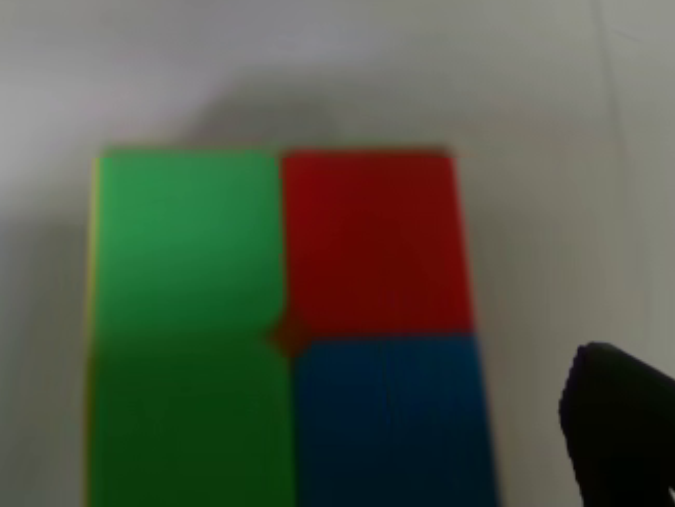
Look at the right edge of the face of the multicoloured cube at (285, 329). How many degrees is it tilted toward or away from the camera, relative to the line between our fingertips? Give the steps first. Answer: Normal (right, down, forward): (0.23, -0.16, -0.96)
Line between the fingertips: (0.99, 0.01, 0.13)
Result: Away from the camera by 6°
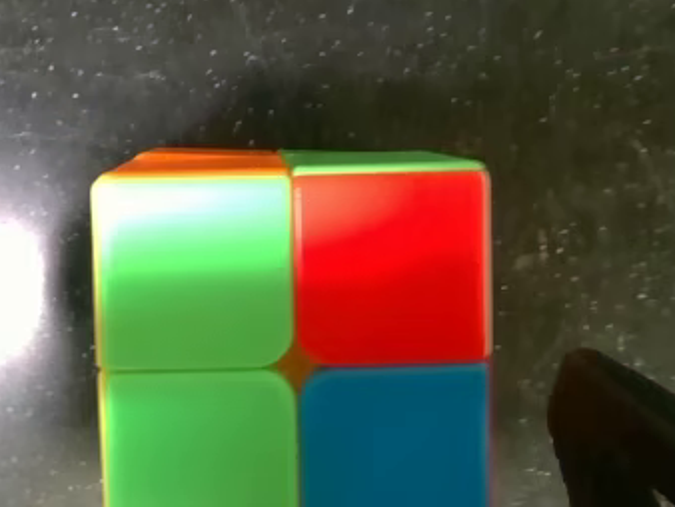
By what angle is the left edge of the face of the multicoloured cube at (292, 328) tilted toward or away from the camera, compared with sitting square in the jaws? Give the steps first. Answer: Normal (right, down, forward): (0.16, 0.20, -0.97)
Line between the fingertips: (0.99, 0.02, 0.14)
Result: Toward the camera by 2°
